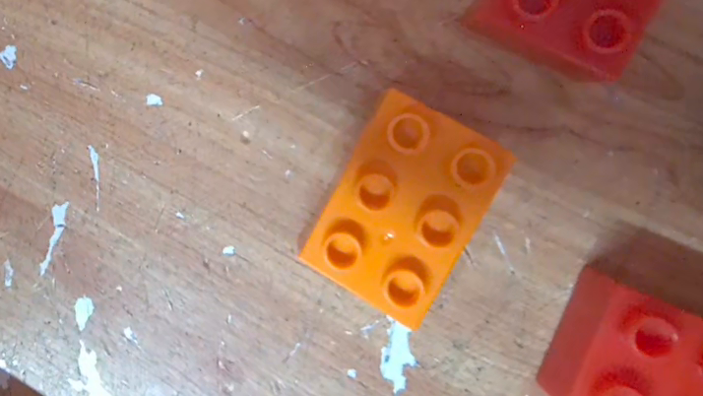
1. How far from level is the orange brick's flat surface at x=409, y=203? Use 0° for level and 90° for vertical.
3°.
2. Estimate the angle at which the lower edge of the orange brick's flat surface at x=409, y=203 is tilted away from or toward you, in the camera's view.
Away from me by 6°.
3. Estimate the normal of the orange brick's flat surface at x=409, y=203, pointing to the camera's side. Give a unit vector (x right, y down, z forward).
x=0.02, y=0.10, z=-1.00
